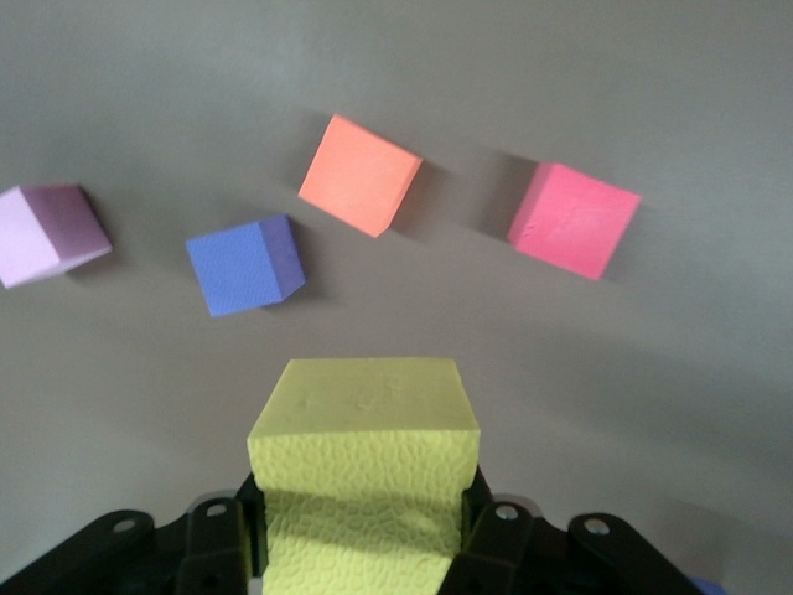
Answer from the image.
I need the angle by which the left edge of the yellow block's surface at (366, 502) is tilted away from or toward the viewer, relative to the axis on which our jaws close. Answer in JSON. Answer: {"direction": "toward", "degrees": 2}
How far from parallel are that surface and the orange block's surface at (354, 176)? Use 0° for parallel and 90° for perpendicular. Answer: 10 degrees
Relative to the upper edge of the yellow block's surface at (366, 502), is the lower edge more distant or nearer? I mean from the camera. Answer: more distant
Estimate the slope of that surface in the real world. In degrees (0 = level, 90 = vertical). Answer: 10 degrees
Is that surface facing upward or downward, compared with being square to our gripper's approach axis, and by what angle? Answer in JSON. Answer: {"direction": "down", "degrees": 7}
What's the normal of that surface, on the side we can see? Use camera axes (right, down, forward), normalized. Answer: (0.02, 0.20, -0.98)
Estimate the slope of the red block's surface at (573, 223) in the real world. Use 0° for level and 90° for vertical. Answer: 1 degree
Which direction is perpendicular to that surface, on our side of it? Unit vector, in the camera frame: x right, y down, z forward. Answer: (-0.13, 0.29, -0.95)
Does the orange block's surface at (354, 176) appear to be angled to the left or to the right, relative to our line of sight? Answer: left
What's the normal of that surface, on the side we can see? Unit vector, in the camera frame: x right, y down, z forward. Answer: (-0.13, 0.29, -0.95)
